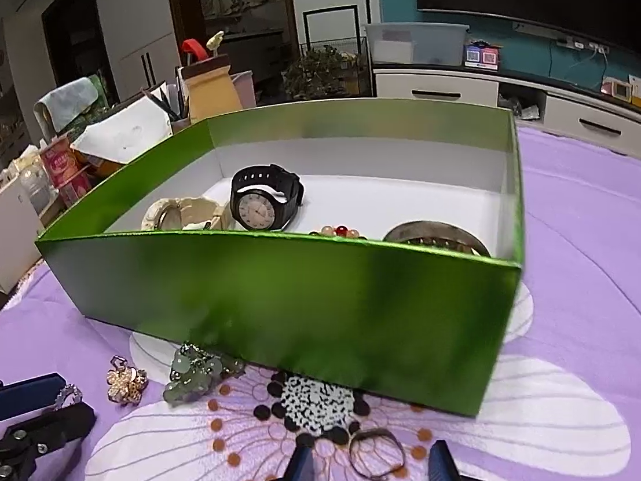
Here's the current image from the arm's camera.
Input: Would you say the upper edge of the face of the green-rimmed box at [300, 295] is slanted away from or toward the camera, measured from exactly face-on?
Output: toward
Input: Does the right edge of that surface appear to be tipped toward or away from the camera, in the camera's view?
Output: toward
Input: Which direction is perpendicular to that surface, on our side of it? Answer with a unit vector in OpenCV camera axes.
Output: [-0.40, 0.55, -0.73]
